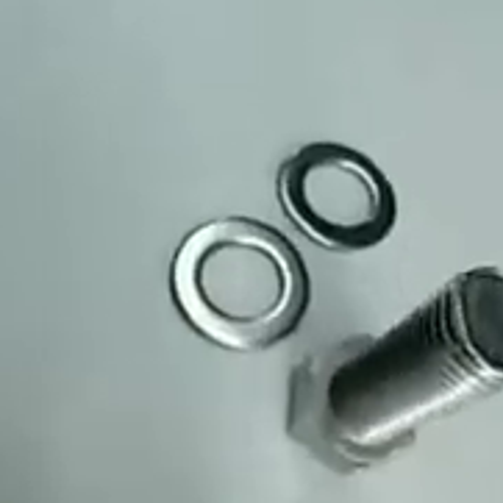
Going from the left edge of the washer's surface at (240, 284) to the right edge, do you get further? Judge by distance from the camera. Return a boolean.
true

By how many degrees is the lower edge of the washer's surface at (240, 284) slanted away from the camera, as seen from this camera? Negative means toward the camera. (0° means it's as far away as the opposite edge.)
-24

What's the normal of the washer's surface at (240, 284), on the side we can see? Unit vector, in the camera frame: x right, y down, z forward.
x=0.20, y=-0.45, z=-0.87

